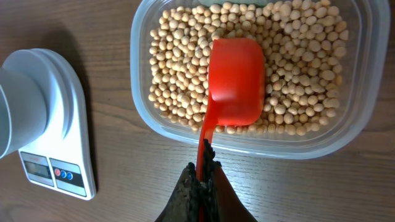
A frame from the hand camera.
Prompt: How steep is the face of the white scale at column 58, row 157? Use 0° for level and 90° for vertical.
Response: 8 degrees

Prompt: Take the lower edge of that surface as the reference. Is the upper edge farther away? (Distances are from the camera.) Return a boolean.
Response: false

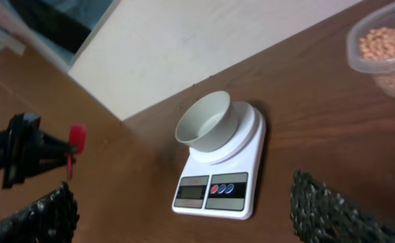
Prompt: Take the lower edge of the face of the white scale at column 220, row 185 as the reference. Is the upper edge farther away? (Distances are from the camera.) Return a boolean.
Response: true

